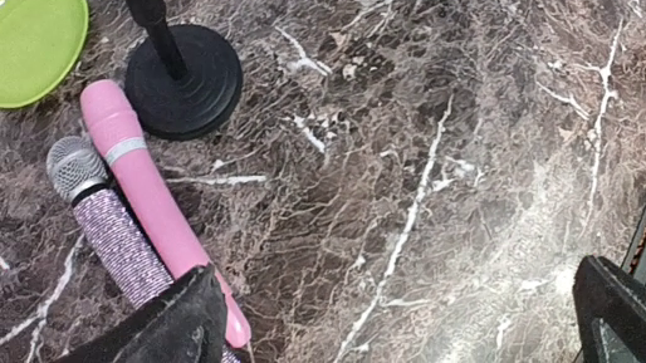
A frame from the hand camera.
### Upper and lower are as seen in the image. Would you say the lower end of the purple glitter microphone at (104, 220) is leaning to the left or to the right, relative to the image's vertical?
right

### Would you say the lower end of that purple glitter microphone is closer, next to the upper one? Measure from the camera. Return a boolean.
true

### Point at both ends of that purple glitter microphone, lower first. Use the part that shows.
(153, 298) and (62, 138)

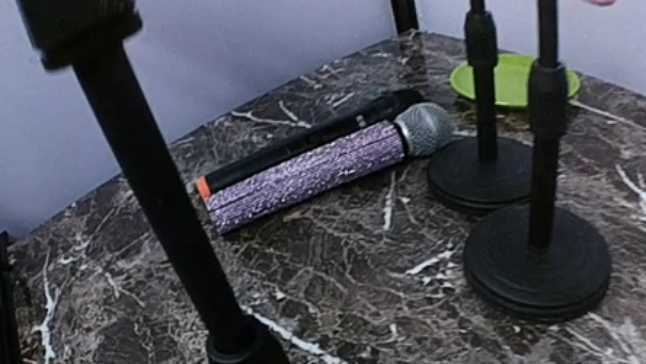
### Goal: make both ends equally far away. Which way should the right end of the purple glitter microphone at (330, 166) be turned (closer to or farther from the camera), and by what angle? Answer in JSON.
{"turn": "closer", "degrees": 9}

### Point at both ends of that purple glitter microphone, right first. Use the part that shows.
(451, 118) and (212, 219)

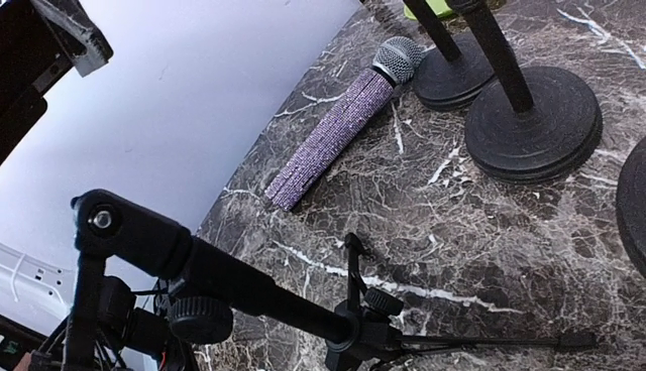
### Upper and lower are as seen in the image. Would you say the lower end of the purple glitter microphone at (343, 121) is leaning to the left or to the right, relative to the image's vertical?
left

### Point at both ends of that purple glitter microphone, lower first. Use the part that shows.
(276, 205) and (413, 40)

